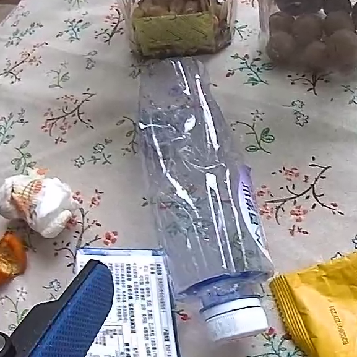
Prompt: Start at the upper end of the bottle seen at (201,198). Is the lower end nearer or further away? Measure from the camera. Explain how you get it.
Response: Ends: lower (245,336); upper (165,58)
Axis, upper to lower (right, down, forward): (0.21, 0.84, -0.50)
Result: nearer

